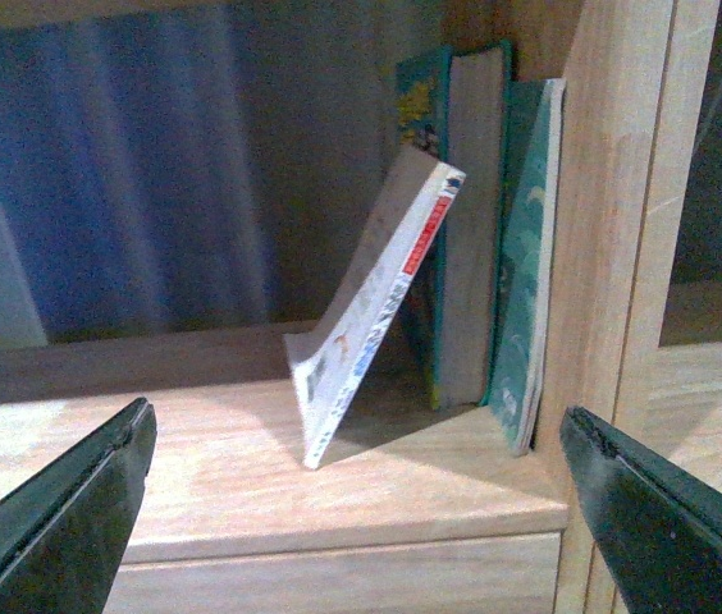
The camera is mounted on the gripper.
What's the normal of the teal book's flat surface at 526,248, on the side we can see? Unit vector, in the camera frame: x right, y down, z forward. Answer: x=-0.99, y=0.09, z=-0.08
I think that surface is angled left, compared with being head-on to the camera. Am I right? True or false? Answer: True
